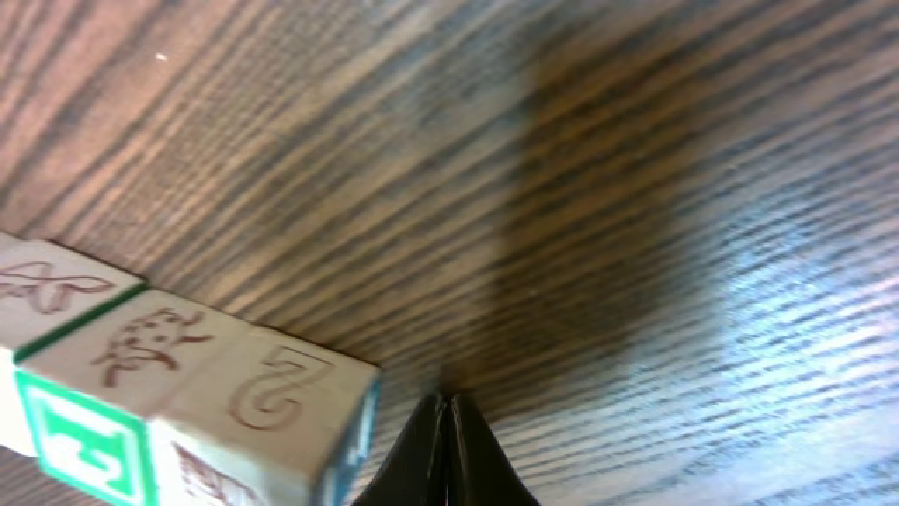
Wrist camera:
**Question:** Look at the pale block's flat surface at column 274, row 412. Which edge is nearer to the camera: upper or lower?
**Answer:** Lower.

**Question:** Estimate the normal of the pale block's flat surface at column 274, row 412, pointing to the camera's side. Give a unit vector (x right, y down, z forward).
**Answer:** (0.15, -0.81, -0.56)

